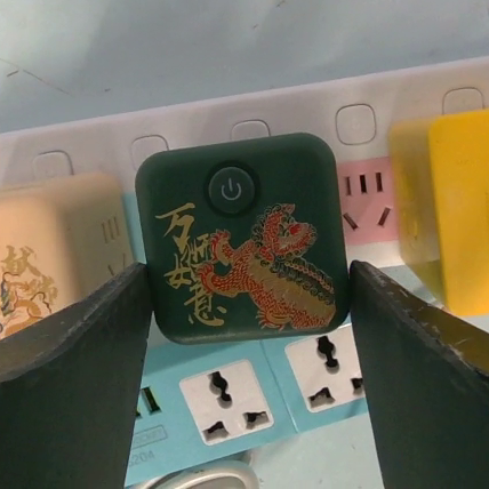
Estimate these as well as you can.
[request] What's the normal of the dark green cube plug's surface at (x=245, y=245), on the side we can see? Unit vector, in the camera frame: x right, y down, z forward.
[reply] [-0.07, 0.12, -0.99]
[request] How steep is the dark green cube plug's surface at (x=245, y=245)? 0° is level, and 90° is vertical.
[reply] 5 deg
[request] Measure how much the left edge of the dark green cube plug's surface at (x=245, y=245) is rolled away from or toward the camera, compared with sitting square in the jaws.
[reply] away by 3 deg
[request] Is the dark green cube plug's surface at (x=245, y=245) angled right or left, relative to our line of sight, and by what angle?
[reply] left by 4 deg
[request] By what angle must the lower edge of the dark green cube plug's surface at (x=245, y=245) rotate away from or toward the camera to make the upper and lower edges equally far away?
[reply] turn it toward the camera by 7 deg
